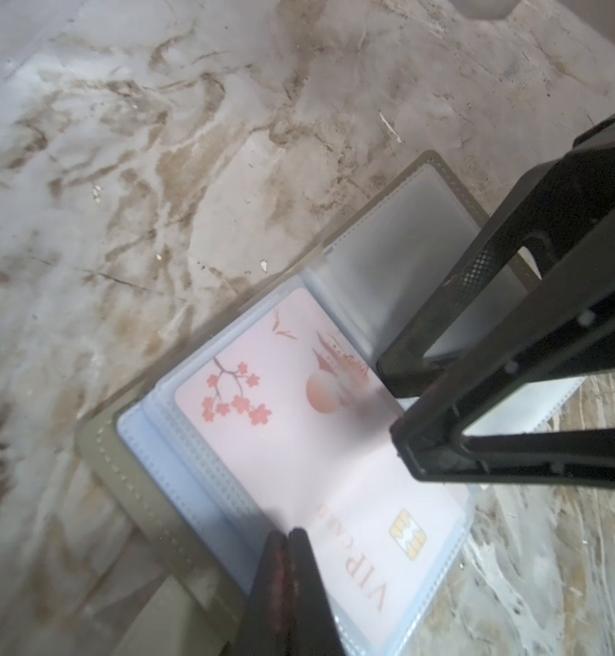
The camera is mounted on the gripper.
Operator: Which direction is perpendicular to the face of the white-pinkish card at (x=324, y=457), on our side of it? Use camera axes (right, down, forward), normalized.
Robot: x=0.40, y=-0.34, z=-0.85
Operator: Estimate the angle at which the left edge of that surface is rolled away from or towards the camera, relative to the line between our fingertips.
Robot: towards by 21 deg
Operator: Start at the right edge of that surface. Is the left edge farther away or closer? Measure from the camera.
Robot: closer
